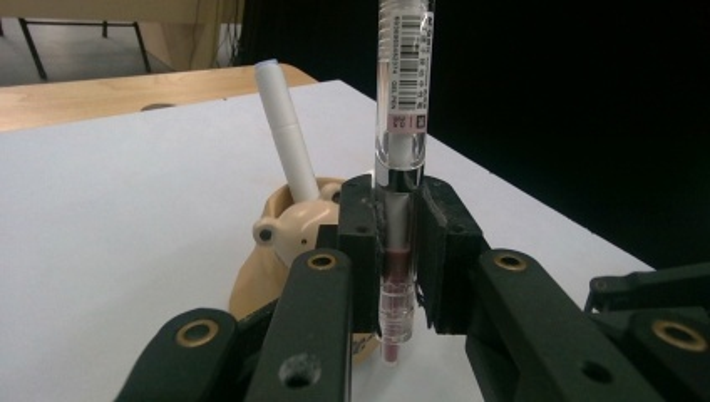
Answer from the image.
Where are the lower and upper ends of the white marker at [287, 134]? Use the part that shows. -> [307, 201] and [265, 61]
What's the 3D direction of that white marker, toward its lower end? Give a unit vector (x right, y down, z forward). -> (0.25, 0.94, 0.23)
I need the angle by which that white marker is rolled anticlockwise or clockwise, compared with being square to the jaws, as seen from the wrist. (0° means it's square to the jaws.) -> Anticlockwise by 15°
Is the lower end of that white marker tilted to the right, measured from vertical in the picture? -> Yes
